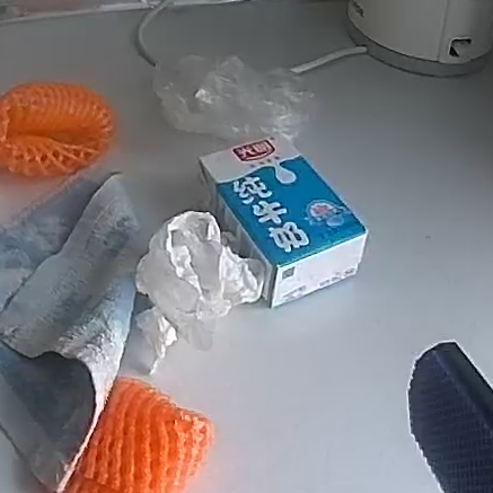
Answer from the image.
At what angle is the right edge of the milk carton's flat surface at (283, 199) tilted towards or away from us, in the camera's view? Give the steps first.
Normal (right, down, forward): (0.05, -0.67, -0.74)
Result: 7° away

